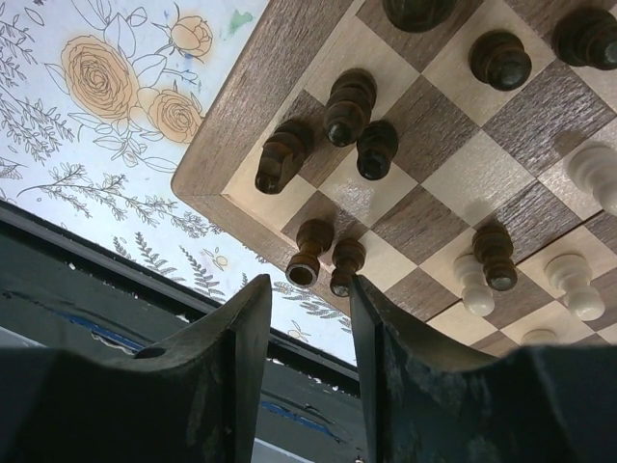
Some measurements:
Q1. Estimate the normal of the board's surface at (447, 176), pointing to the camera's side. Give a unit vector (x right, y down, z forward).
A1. x=-0.22, y=0.55, z=-0.81

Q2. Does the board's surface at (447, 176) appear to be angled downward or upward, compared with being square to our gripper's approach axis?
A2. Up

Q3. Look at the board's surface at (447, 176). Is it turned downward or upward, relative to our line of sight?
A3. Down

